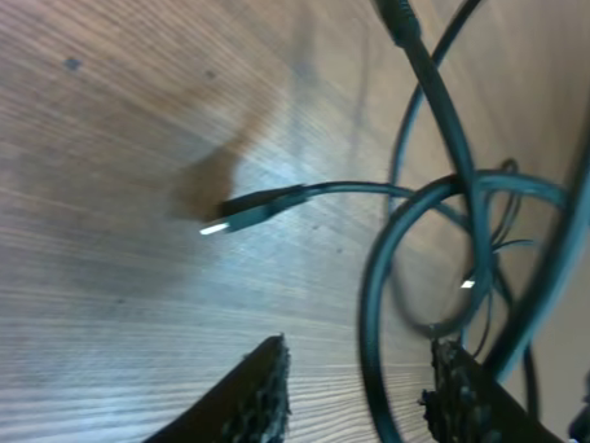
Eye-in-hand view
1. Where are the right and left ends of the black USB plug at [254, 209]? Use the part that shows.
[305, 189] and [200, 230]
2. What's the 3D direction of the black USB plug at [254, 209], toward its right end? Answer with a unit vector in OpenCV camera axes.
(0.76, -0.34, 0.55)
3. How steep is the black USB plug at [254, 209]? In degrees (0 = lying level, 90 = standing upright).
0°
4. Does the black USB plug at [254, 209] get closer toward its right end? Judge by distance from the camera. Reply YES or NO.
NO
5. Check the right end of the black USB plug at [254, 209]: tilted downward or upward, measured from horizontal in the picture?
upward
